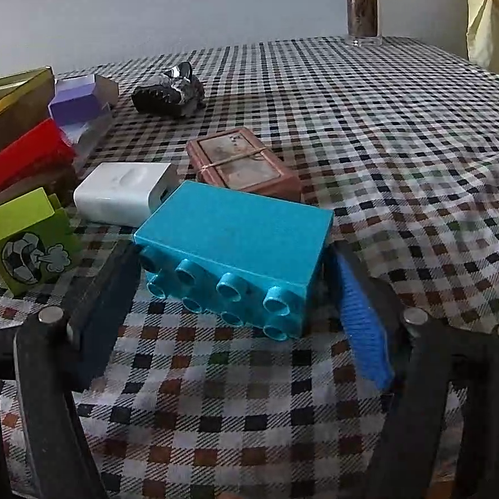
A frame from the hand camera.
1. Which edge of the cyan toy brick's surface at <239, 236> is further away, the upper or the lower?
upper
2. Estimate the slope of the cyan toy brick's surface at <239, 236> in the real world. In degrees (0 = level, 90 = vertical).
4°
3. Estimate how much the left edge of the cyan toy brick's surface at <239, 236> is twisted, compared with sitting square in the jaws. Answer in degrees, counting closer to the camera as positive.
-3
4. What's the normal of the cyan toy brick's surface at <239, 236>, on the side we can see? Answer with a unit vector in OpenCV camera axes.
[-0.02, -0.68, -0.73]
